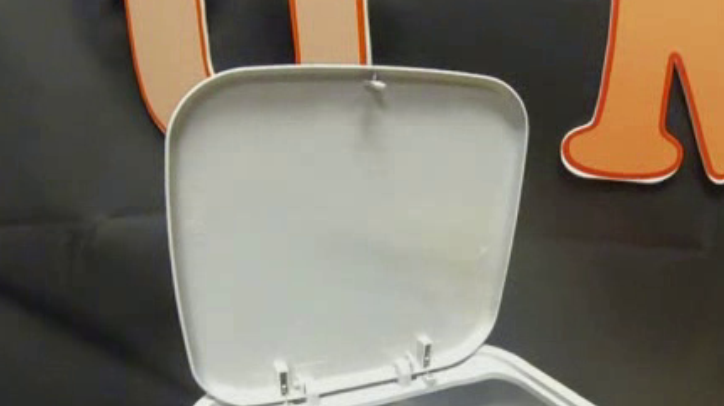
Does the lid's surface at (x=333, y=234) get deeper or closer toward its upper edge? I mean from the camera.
closer
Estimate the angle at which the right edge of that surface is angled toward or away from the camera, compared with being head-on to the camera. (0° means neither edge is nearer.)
away by 21°
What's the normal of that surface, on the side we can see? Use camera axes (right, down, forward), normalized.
[0.39, 0.28, -0.88]
